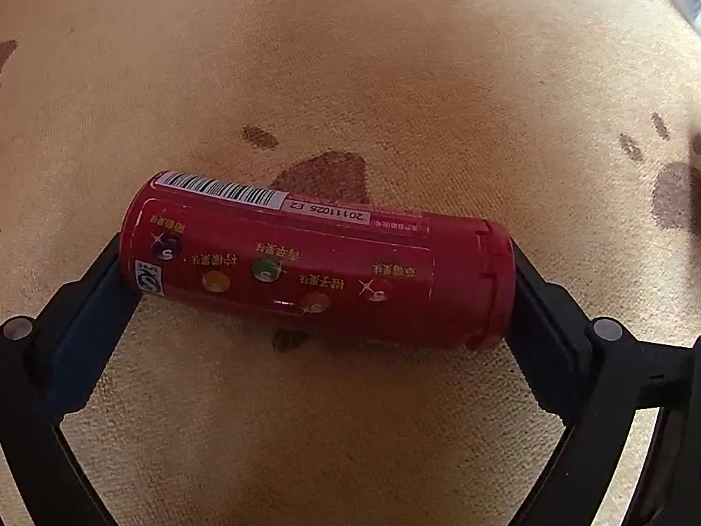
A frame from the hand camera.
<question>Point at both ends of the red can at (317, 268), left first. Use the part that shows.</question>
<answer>(125, 215) and (513, 299)</answer>
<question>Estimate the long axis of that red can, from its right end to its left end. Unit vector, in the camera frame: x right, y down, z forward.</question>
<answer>[-0.98, -0.20, -0.02]</answer>
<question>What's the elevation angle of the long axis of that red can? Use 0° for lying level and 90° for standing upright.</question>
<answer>1 degree</answer>
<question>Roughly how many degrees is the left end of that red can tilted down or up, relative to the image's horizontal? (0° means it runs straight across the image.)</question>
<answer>up by 12 degrees</answer>
